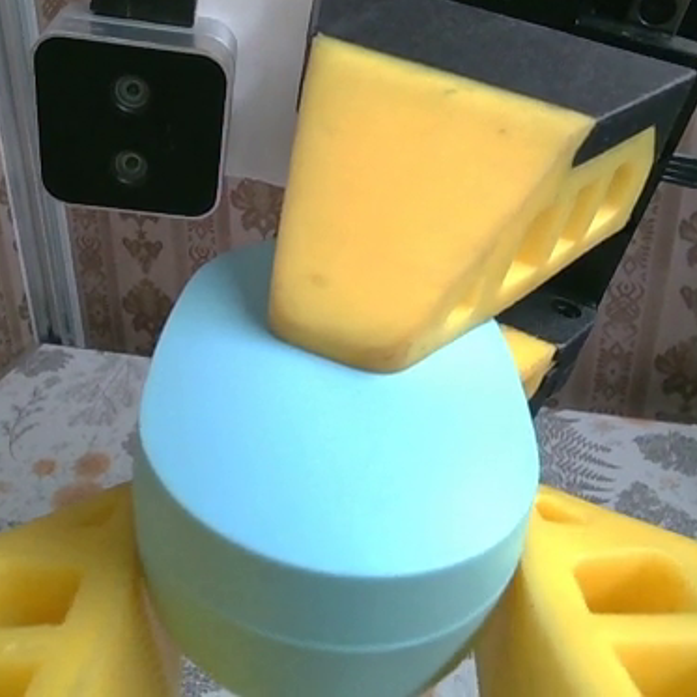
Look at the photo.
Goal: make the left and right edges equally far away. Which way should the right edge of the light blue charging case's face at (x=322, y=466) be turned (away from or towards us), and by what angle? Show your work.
Normal (right, down, forward): (0.15, -0.71, -0.68)
Result: turn it 9 deg towards us
